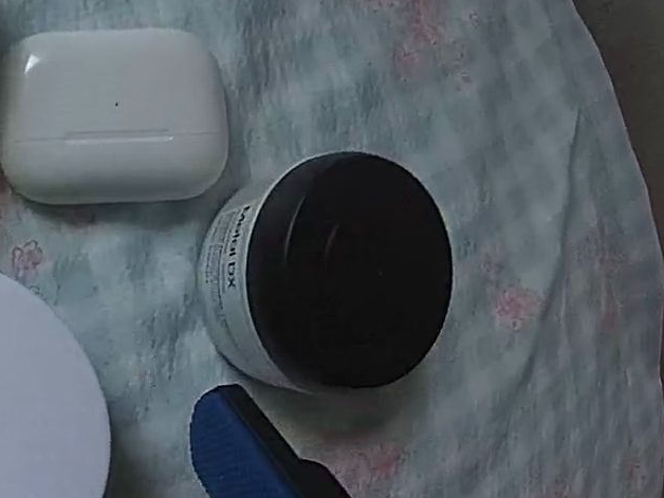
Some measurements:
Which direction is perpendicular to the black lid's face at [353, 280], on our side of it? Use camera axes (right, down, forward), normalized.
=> x=0.46, y=-0.04, z=-0.89
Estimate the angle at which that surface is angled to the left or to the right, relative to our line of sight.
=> 30 degrees right
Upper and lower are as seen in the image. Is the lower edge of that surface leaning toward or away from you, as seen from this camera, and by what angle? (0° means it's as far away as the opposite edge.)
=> 0 degrees
